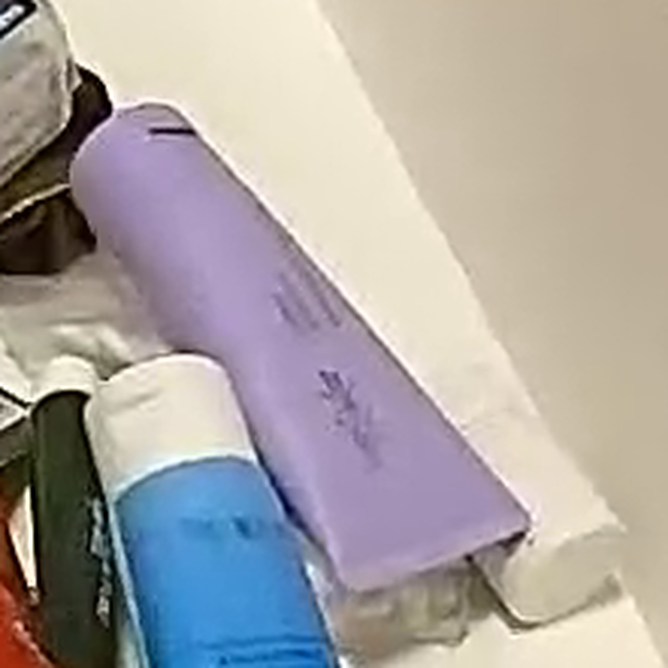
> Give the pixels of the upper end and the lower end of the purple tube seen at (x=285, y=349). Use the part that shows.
(x=107, y=117) and (x=457, y=583)
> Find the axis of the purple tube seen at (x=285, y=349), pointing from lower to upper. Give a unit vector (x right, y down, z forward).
x=-0.57, y=-0.73, z=0.38
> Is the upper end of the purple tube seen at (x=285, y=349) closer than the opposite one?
No
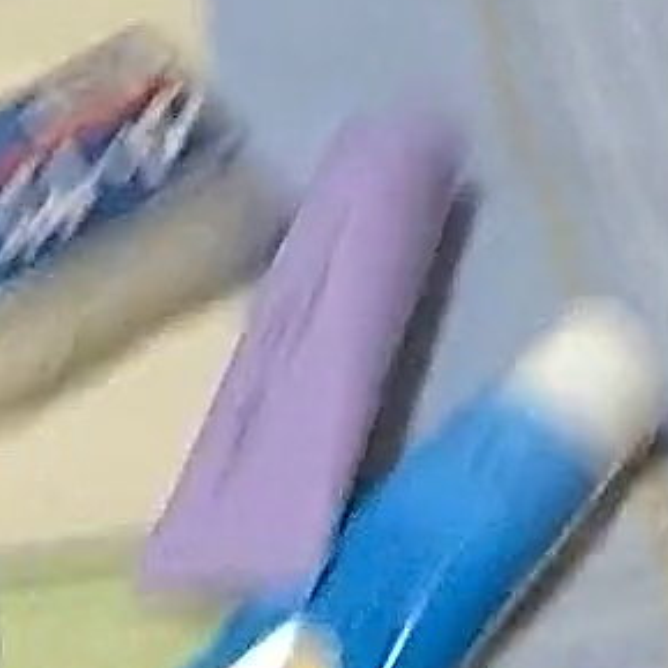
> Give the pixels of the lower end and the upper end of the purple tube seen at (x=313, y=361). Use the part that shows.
(x=217, y=616) and (x=411, y=105)
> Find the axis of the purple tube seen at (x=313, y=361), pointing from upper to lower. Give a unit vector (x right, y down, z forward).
x=-0.31, y=0.83, z=-0.47
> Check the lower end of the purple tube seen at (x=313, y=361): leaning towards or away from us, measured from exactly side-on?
Towards us
